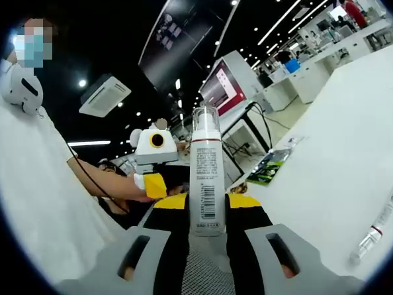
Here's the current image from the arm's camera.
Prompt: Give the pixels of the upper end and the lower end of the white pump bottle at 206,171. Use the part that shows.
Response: 206,105 and 207,236

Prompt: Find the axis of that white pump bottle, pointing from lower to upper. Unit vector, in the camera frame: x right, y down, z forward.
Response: (0.02, -0.93, 0.37)

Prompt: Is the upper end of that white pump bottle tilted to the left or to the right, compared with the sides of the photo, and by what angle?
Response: Left by 1 degree.

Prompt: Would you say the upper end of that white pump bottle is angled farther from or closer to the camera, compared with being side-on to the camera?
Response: Farther.

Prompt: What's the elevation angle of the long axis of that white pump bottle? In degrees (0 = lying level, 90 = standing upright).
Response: 43 degrees.

